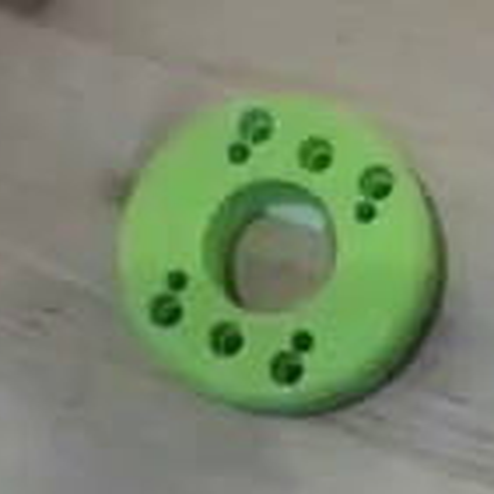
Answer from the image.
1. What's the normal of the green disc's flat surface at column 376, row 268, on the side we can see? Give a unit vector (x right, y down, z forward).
[-0.27, -0.30, -0.92]
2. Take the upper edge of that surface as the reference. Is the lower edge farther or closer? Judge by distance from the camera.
Closer
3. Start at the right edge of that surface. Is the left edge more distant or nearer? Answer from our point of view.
More distant
